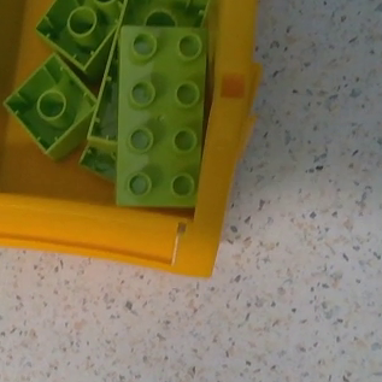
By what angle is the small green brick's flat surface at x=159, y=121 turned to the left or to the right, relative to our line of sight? 2 deg to the right
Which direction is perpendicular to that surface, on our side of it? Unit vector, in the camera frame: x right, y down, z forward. [0.10, -0.06, -0.99]
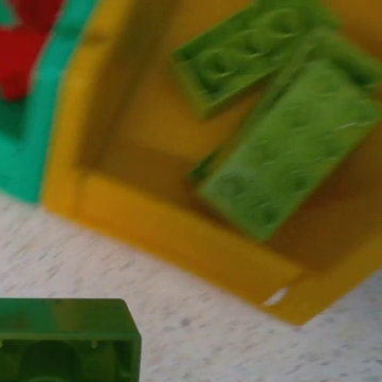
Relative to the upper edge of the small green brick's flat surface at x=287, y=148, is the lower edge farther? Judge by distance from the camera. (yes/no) no
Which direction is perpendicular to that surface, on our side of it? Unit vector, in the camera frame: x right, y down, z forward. [0.20, -0.11, -0.97]
